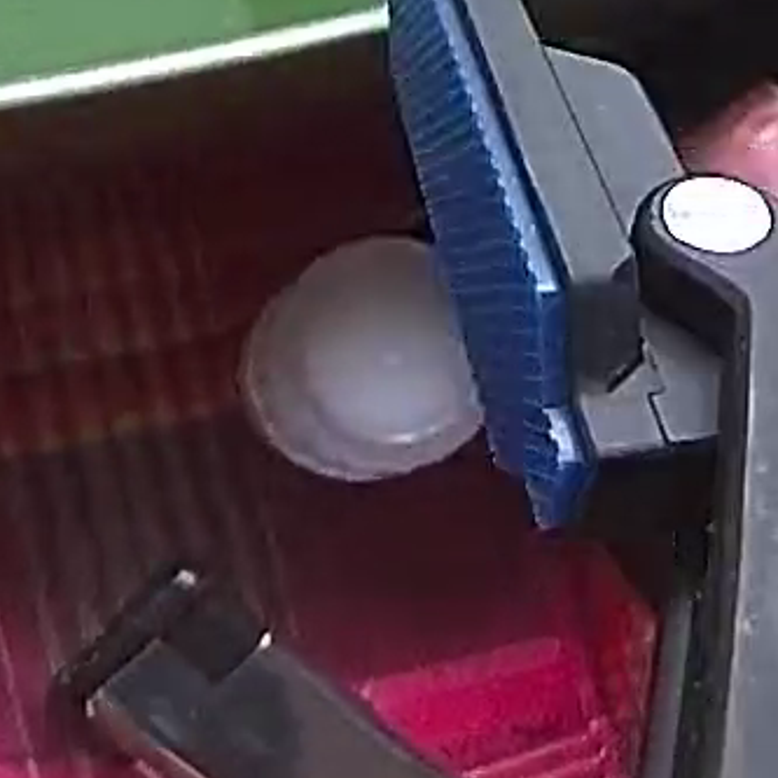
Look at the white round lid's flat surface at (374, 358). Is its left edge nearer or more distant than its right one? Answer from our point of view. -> Nearer.
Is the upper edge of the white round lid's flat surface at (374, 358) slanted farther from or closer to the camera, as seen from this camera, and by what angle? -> Farther from the camera by 7 deg.
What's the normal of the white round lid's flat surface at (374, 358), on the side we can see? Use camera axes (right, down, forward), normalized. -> (0.33, -0.09, -0.94)
